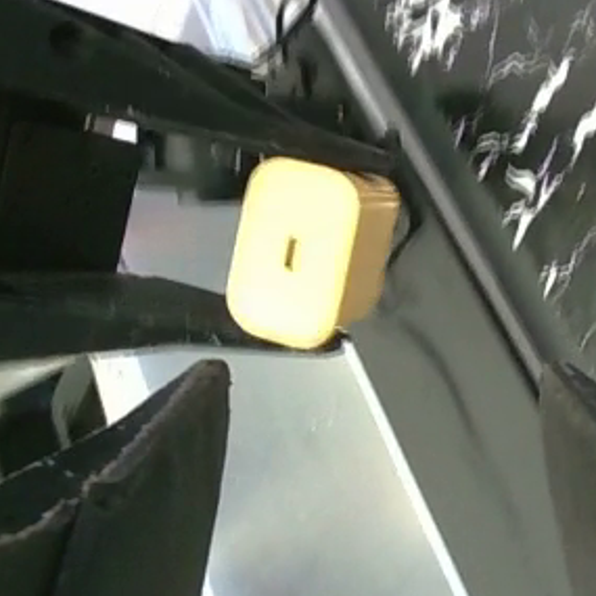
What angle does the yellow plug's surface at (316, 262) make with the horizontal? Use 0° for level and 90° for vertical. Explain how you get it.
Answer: Normal (right, down, forward): x=-0.32, y=0.09, z=-0.94
Up: x=-0.83, y=0.07, z=-0.55
Result: 38 deg.
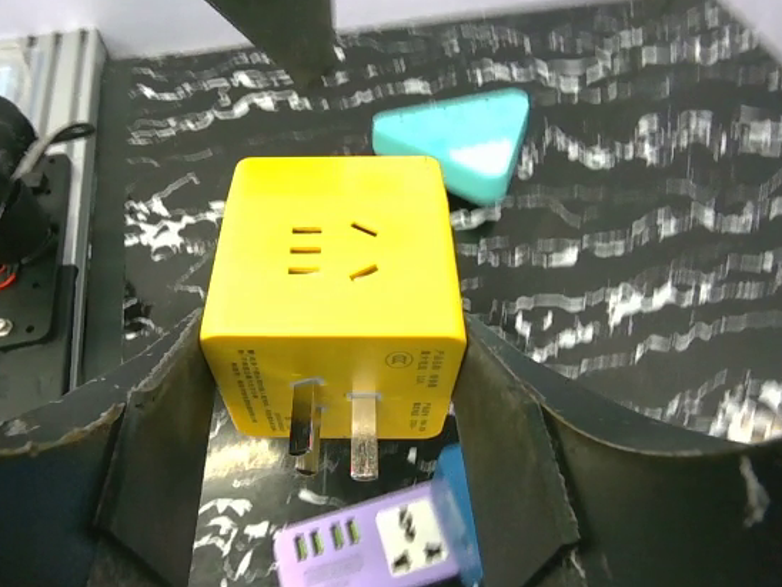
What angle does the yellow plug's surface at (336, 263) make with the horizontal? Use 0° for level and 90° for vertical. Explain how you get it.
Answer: Normal (right, down, forward): x=0.05, y=-0.58, z=-0.82
Up: x=0.06, y=-0.50, z=-0.86
Result: 5 deg.
